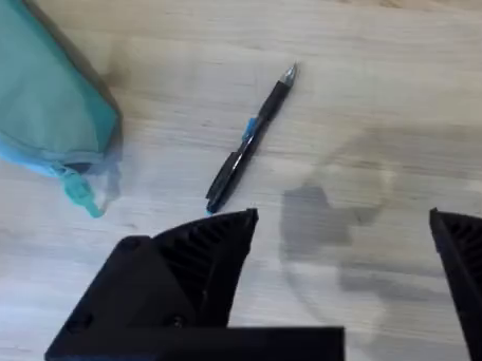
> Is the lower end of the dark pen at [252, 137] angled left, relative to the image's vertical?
Yes.
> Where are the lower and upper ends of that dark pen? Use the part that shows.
[207, 211] and [297, 64]
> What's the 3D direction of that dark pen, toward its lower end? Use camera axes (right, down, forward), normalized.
[-0.50, 0.84, 0.20]
